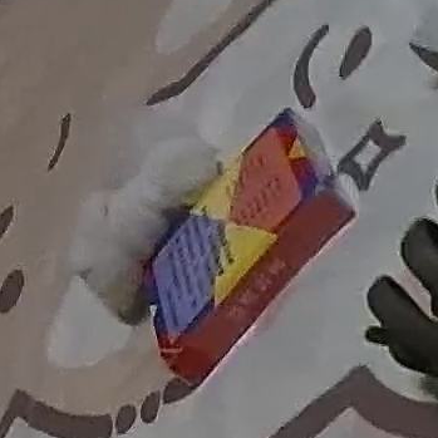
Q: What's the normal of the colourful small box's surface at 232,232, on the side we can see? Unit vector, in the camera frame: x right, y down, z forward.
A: [-0.72, -0.47, -0.51]
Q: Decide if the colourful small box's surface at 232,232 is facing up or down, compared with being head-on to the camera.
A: up
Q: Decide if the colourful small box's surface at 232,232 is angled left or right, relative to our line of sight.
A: left
